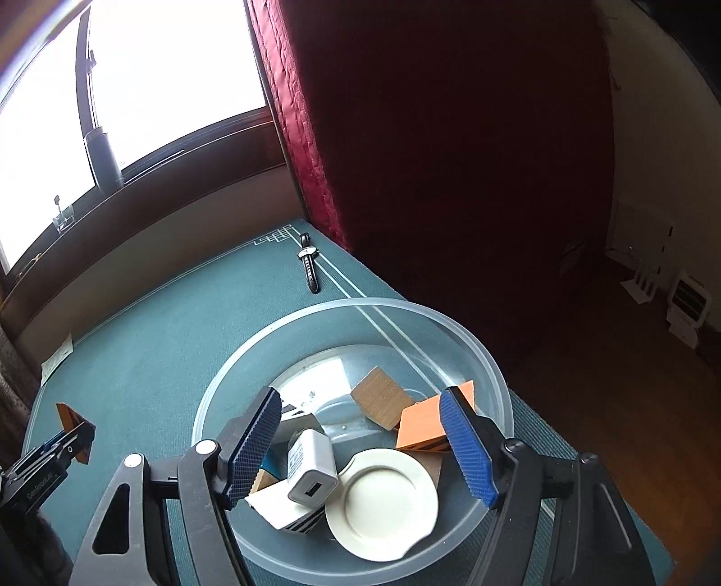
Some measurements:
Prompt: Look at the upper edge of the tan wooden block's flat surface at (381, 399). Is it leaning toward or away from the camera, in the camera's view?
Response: away

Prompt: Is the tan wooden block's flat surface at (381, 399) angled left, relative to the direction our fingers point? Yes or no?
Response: no

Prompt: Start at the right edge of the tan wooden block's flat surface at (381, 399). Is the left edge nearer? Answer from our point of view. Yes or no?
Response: yes

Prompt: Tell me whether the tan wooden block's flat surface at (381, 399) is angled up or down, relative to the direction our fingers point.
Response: up

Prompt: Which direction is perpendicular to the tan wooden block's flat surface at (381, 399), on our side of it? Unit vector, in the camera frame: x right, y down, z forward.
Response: x=0.29, y=-0.52, z=-0.80

